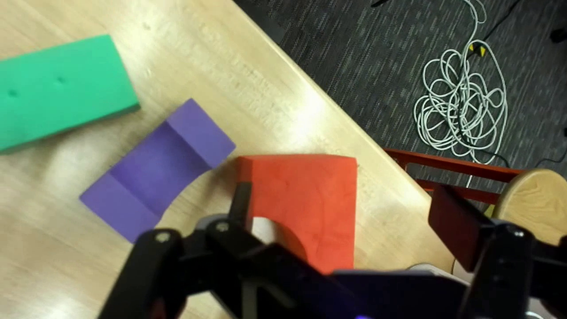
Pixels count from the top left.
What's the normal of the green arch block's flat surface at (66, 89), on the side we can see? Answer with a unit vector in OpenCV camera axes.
[0.34, 0.09, -0.94]

